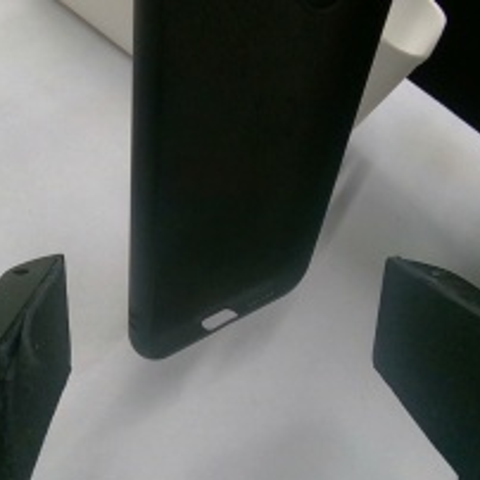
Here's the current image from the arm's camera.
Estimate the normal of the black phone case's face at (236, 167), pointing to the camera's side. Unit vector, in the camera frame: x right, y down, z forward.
[0.65, 0.46, -0.60]
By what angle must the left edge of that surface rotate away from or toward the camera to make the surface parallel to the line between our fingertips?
Turn it away from the camera by 35 deg.
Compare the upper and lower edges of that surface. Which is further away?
The lower edge.
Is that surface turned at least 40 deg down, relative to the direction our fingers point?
No.
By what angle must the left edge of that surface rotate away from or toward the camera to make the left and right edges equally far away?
Turn it away from the camera by 45 deg.
